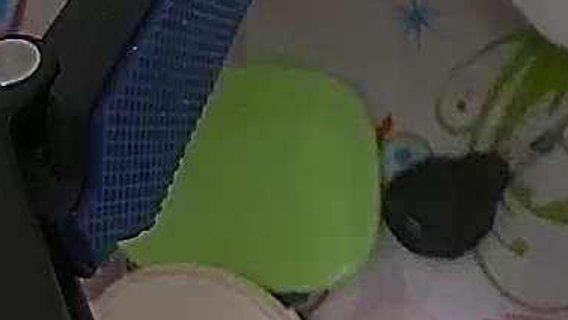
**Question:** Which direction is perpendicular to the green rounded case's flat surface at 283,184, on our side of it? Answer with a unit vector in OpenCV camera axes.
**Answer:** [-0.30, -0.09, -0.95]

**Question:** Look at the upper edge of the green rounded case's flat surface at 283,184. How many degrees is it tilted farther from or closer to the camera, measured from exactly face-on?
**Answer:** 4 degrees farther from the camera.

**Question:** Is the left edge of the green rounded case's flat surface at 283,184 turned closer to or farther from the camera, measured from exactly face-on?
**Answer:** Farther from the camera.

